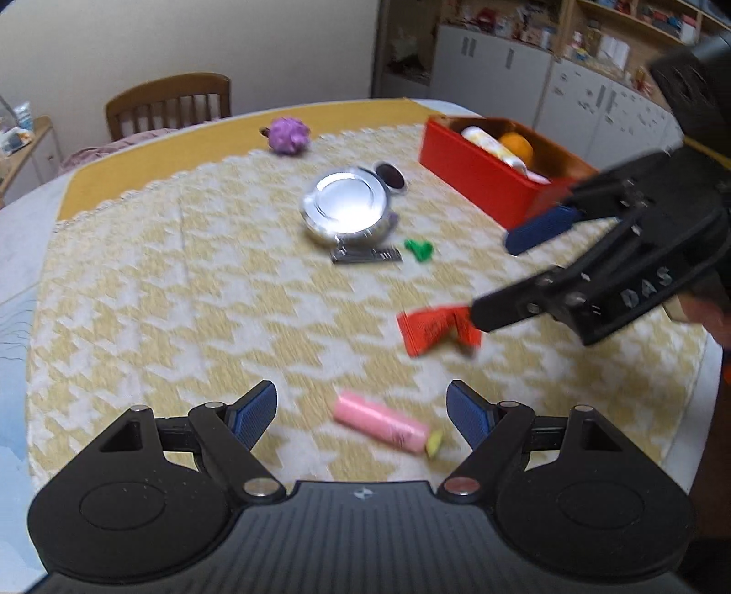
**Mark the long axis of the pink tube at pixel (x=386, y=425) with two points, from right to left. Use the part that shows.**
(x=439, y=448) and (x=333, y=401)

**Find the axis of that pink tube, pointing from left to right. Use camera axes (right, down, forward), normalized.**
(0.90, 0.37, -0.23)

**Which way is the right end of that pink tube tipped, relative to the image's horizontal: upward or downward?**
down

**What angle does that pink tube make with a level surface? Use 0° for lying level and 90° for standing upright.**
0 degrees

